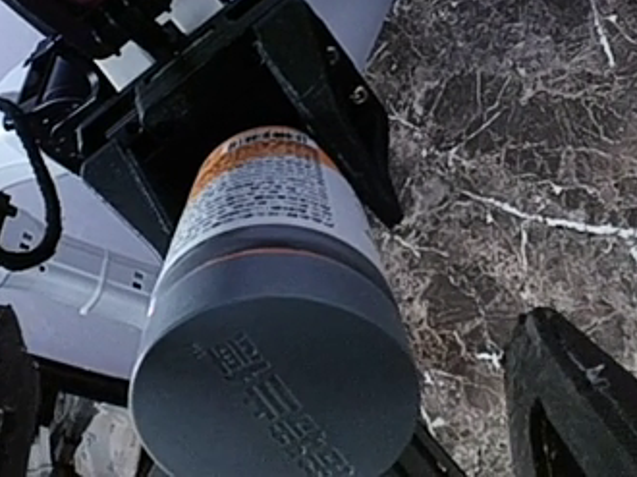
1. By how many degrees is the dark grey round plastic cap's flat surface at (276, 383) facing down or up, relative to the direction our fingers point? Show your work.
Normal (right, down, forward): x=0.08, y=0.38, z=-0.92
Fingers: x=-0.05, y=-0.70, z=0.71
Result: 23° up
